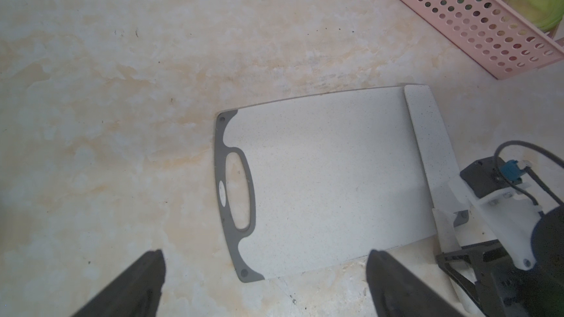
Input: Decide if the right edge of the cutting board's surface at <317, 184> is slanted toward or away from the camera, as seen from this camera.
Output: away
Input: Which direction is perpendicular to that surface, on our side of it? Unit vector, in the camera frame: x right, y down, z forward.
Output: x=0.25, y=-0.13, z=-0.96
